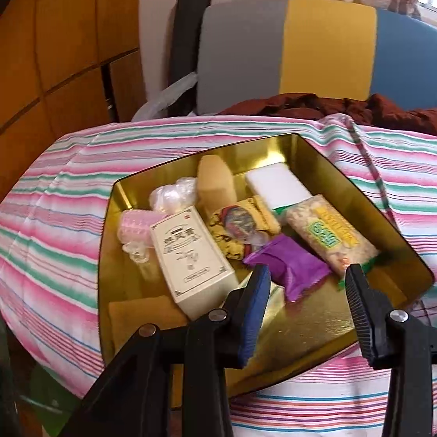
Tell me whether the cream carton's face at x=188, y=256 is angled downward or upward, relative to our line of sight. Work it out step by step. Normal (right, down, forward): (-0.20, -0.72, -0.67)
Result: up
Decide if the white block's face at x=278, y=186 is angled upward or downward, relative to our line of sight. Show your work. Normal (right, down, forward): (-0.18, -0.66, -0.73)
Result: up
